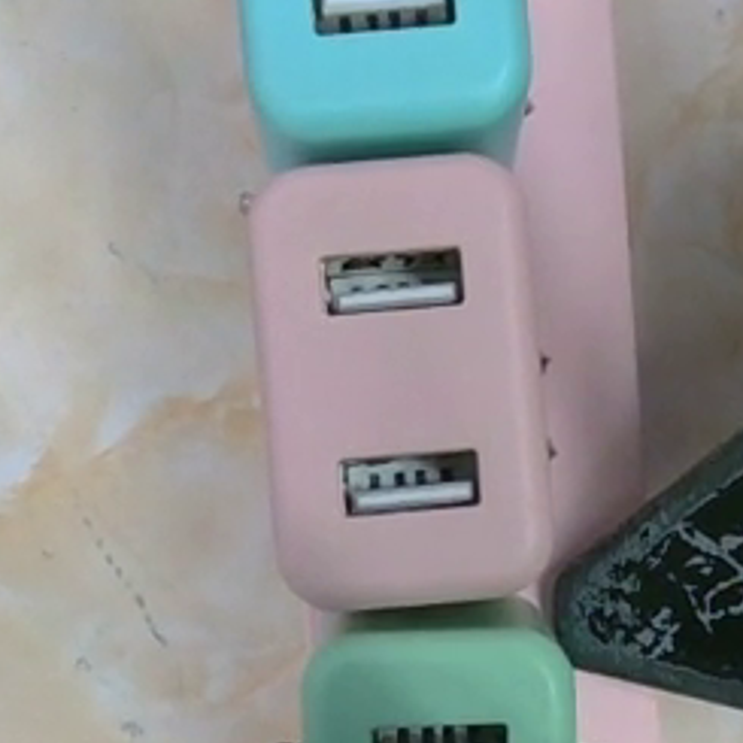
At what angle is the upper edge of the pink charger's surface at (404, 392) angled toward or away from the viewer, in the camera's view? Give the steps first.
Normal (right, down, forward): (-0.03, -0.09, -1.00)
Result: 4° away from the viewer
